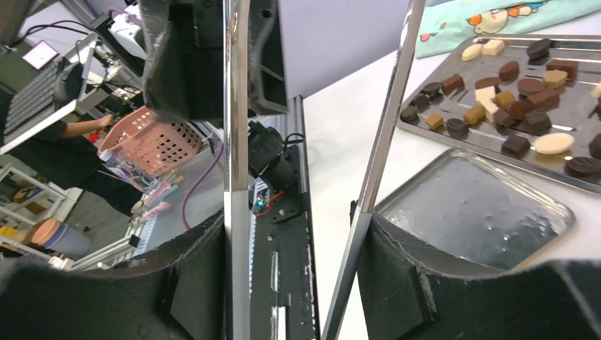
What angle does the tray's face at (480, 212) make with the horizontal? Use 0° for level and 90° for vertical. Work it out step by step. Normal (right, down, forward): (-0.50, -0.61, -0.61)
Up: (-0.50, -0.61, -0.61)
Result: 0 deg
